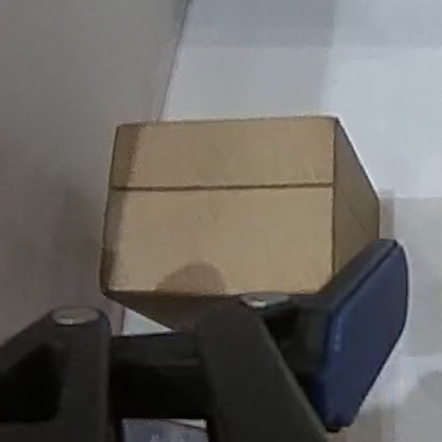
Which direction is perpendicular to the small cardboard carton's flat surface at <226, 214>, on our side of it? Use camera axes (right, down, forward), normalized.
[-0.36, -0.28, -0.89]

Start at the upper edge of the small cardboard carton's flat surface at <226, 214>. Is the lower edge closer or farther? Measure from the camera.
closer

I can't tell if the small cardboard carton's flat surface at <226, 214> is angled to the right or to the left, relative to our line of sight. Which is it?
left

